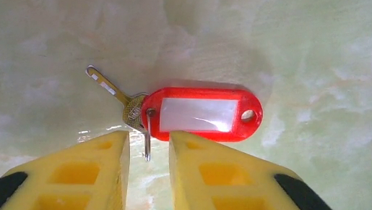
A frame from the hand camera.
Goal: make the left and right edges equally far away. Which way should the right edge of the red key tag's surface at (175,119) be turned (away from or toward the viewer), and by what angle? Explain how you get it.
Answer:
Normal (right, down, forward): (0.16, 0.43, -0.89)
Result: Turn it toward the viewer by 8 deg
